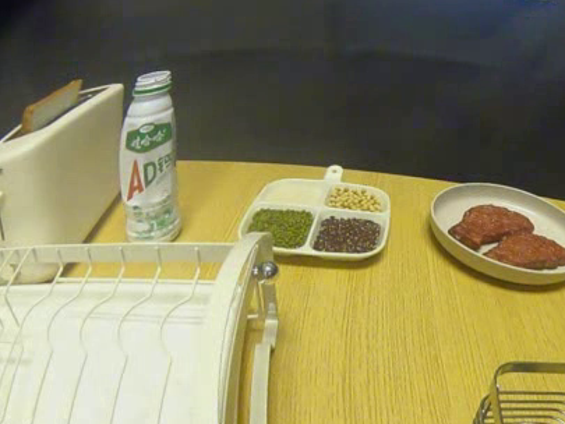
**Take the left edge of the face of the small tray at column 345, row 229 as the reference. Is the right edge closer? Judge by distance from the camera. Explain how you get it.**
Normal (right, down, forward): x=0.07, y=-0.83, z=-0.55
Result: No

